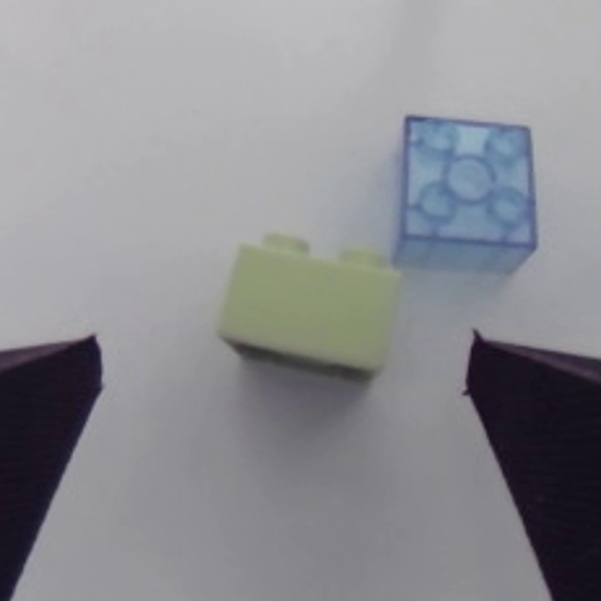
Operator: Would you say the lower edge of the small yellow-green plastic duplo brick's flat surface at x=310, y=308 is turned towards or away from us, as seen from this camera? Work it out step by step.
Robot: Normal (right, down, forward): x=-0.04, y=-0.23, z=-0.97
Result: Towards.
